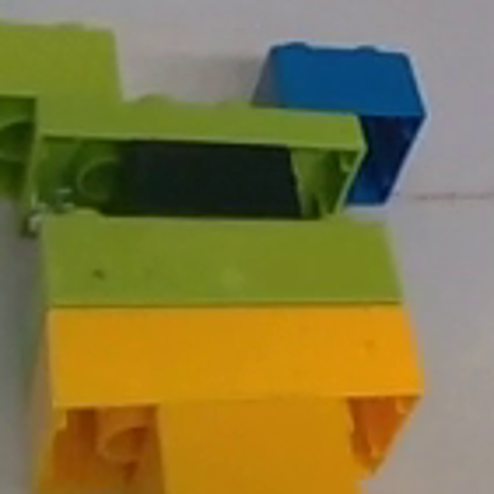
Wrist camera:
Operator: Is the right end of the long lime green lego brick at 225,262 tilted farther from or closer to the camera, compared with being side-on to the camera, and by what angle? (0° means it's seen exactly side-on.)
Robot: farther from the camera by 14°
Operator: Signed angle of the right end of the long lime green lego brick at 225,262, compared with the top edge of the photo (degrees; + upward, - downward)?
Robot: 2
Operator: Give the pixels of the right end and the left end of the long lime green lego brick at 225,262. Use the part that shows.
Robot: 401,256 and 39,267
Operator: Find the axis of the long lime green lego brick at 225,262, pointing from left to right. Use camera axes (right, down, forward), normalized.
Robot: x=0.97, y=-0.02, z=0.26
